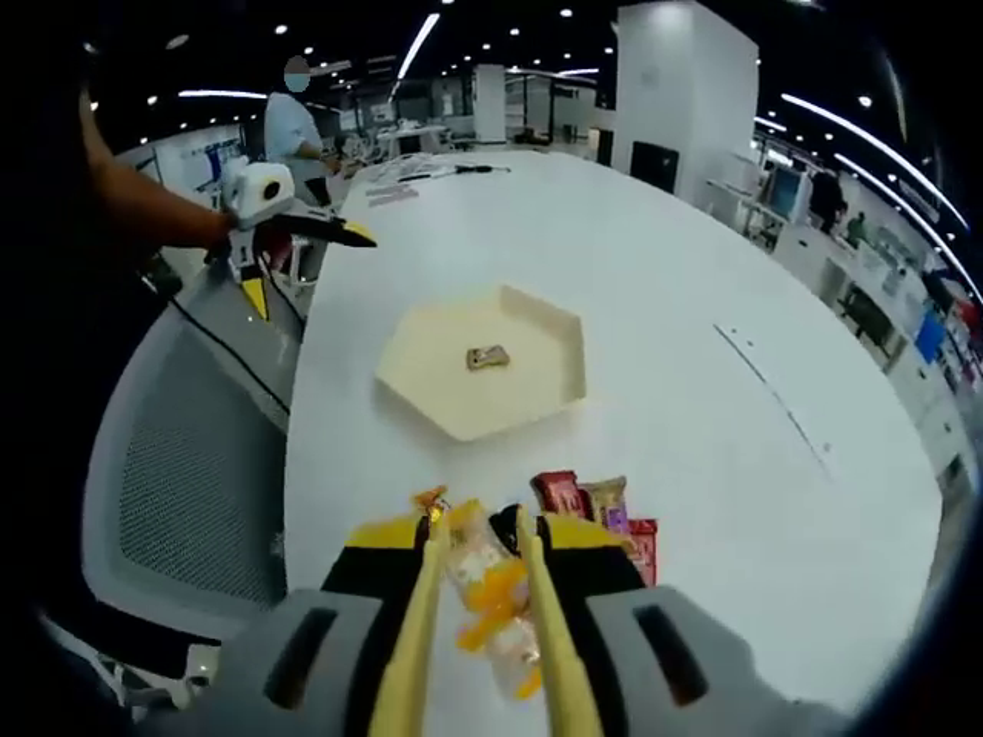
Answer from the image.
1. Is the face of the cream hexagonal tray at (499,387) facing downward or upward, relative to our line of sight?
Up.
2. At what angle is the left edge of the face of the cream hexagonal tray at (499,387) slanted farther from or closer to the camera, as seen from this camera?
0°.
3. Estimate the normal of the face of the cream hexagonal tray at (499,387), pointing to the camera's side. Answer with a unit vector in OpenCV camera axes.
x=-0.01, y=-0.69, z=-0.72
